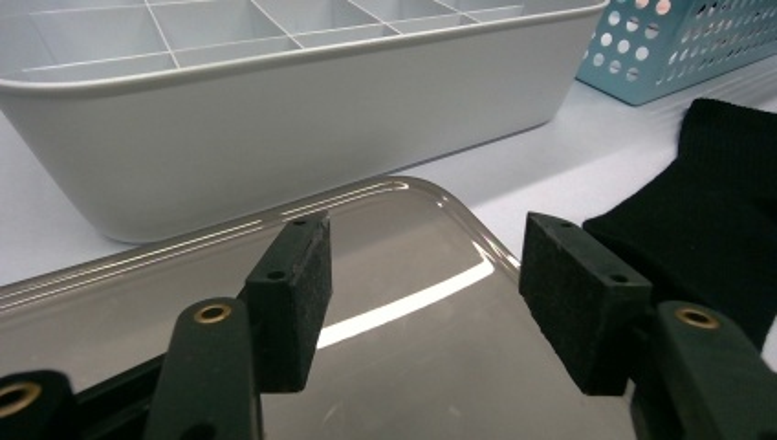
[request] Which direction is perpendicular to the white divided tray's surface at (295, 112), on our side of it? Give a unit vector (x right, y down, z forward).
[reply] x=0.49, y=0.67, z=-0.56
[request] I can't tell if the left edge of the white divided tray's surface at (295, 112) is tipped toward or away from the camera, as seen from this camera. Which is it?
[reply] Toward the camera
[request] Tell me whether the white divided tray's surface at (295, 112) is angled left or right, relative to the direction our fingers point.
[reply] Right
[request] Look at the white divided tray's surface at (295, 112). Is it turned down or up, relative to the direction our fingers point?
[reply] Down
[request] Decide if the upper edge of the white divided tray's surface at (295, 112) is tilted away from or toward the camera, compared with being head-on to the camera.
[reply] Toward the camera
